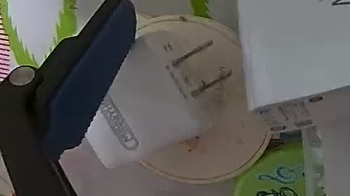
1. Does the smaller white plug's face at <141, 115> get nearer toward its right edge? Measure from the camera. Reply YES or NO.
YES
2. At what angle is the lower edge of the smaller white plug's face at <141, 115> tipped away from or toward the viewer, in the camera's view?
16 degrees away from the viewer.
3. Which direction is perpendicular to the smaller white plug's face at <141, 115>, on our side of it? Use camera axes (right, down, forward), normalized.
[-0.34, 0.21, -0.91]
